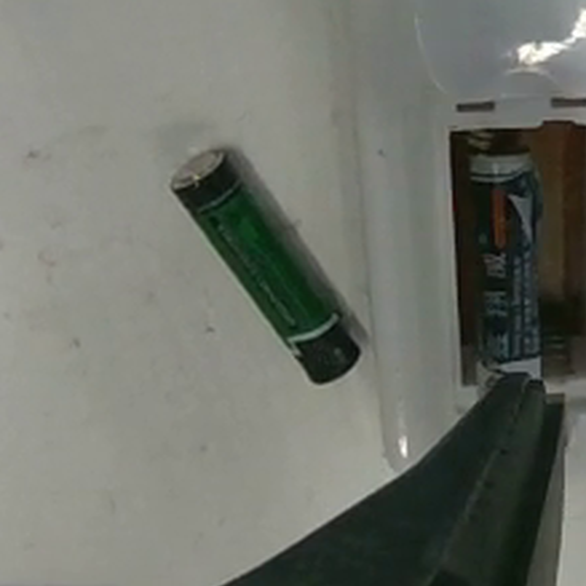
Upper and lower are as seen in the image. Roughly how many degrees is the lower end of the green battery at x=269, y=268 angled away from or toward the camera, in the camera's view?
away from the camera by 24°

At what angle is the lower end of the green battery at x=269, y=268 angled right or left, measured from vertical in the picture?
right by 36°

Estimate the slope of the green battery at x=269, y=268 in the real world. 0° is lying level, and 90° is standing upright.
0°

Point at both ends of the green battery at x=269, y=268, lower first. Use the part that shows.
x=345, y=373 and x=190, y=159

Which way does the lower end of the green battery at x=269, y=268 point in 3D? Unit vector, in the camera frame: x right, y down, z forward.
x=0.52, y=0.74, z=0.42

